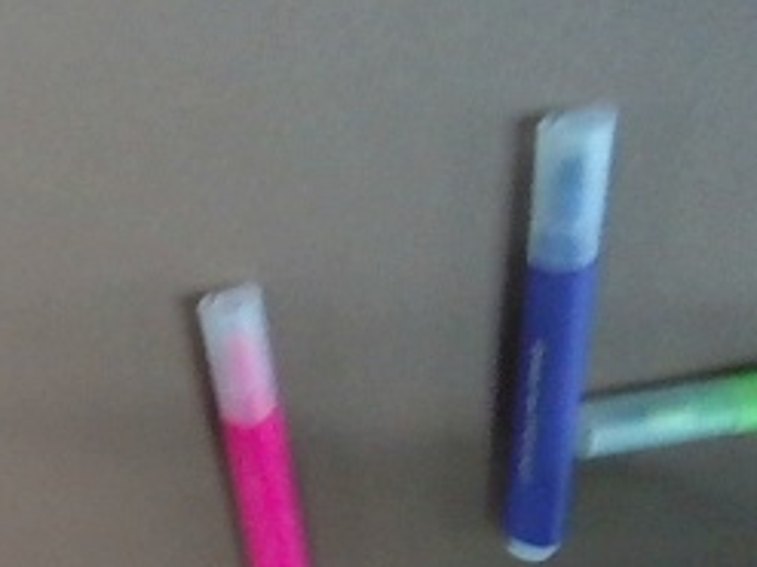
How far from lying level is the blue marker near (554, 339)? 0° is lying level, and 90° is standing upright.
1°
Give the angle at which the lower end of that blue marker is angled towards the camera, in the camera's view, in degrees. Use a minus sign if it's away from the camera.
-32
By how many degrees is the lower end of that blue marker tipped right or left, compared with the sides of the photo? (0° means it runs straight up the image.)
6° left
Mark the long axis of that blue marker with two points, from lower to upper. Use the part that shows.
(530, 560) and (579, 106)
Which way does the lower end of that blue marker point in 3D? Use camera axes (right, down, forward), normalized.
[0.03, 0.88, 0.48]
